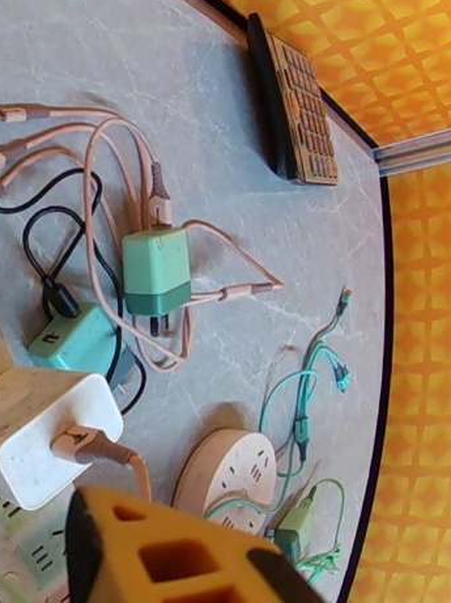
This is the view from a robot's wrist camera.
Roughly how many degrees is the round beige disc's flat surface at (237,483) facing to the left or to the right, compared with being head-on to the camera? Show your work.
Normal (right, down, forward): x=0.82, y=-0.03, z=-0.57
Result: Right by 58 degrees.
